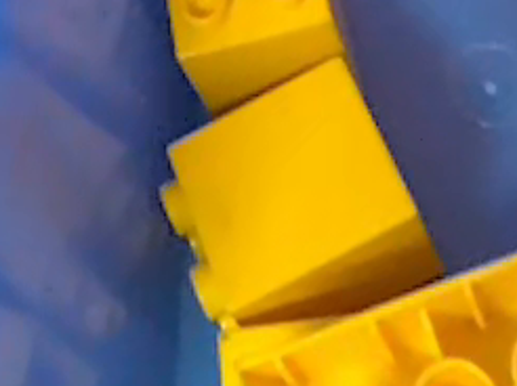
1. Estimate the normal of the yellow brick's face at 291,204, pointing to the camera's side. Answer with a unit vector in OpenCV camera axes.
x=-0.23, y=-0.30, z=-0.92
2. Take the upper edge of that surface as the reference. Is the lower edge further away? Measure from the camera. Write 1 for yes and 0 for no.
0
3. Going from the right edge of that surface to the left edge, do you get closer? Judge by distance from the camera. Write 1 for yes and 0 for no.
0
